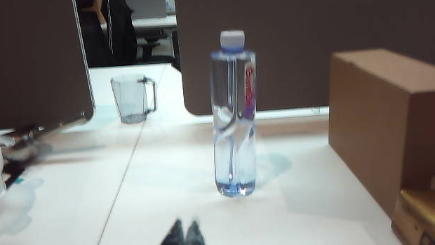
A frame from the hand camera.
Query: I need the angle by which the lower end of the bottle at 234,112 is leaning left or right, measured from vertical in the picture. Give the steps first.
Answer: Ends: lower 236,196; upper 231,30
Result: Right by 2 degrees
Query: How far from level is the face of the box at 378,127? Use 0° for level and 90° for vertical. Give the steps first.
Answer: Normal (right, down, forward): [-1.00, 0.09, 0.01]
Up: [-0.05, -0.92, -0.38]
Result: 88 degrees
